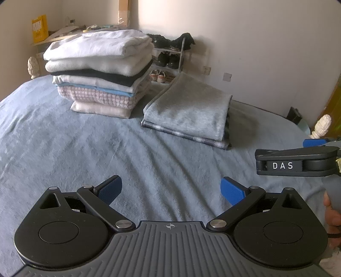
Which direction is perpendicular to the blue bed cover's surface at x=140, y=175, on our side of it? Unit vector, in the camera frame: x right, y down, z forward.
x=0.10, y=-0.71, z=-0.70
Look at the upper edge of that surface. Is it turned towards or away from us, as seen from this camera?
away from us
